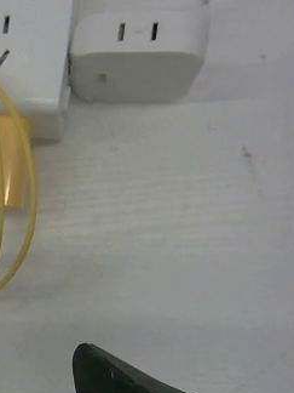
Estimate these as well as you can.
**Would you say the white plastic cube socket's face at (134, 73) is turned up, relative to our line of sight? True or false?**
False

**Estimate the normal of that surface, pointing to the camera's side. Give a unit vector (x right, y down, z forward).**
[-0.08, 0.99, -0.15]

